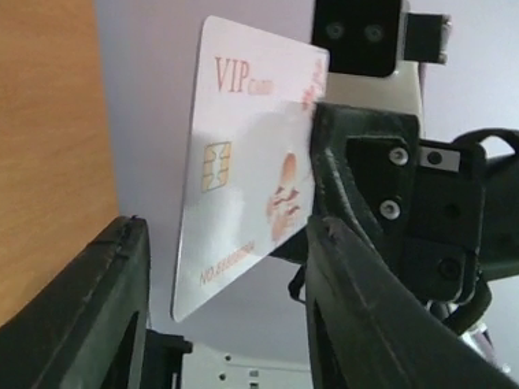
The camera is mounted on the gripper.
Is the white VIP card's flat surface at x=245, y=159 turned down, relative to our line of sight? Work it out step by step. Normal (right, down, forward): [0.93, 0.18, -0.33]
Result: Yes.
